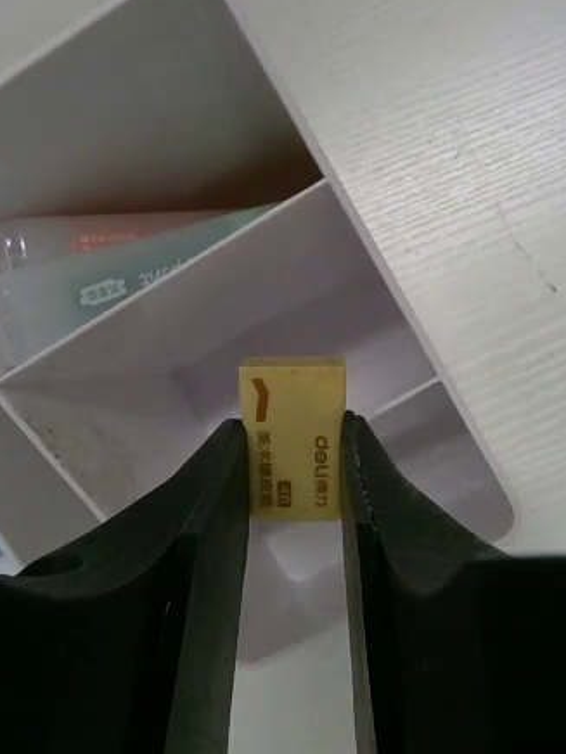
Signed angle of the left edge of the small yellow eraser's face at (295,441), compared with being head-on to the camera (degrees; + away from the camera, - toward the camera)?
-2

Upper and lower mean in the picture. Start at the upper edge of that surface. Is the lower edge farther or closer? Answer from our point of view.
farther

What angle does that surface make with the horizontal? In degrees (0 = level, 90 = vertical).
17 degrees

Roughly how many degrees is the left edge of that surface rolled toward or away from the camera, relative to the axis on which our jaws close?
4 degrees toward

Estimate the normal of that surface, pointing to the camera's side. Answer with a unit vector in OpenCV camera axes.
(0.01, 0.20, -0.98)

